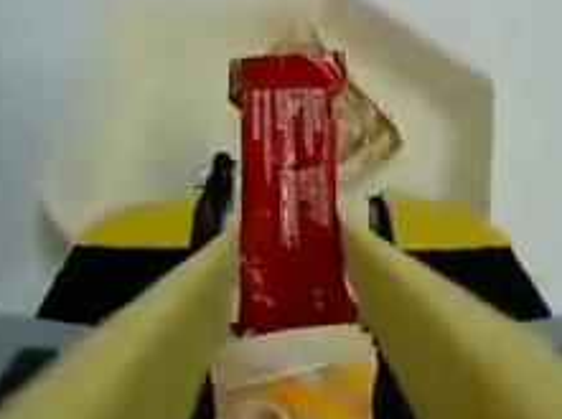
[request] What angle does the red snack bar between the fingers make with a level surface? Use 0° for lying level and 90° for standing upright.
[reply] 2 degrees
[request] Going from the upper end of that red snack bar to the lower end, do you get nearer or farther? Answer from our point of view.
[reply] Nearer
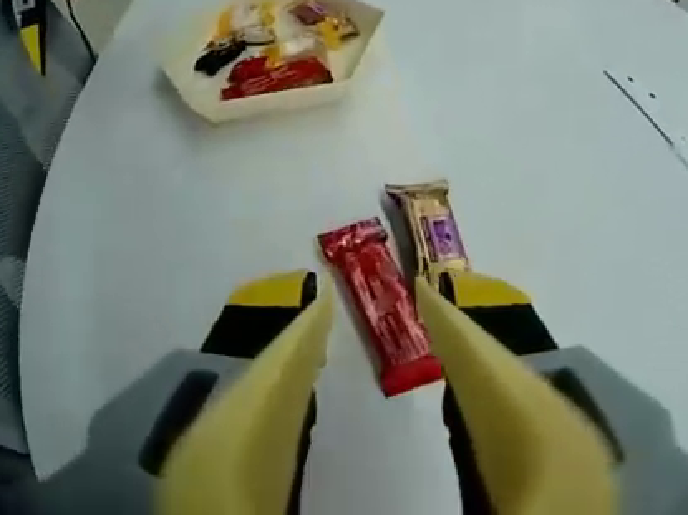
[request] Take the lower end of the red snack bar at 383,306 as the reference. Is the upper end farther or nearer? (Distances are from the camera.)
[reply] Farther
